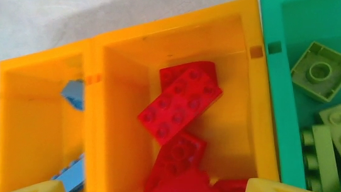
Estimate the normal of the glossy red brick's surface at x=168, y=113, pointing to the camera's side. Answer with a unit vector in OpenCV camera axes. (-0.42, -0.14, -0.90)
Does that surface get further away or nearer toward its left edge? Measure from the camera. Further away
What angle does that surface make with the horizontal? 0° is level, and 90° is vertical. 4 deg
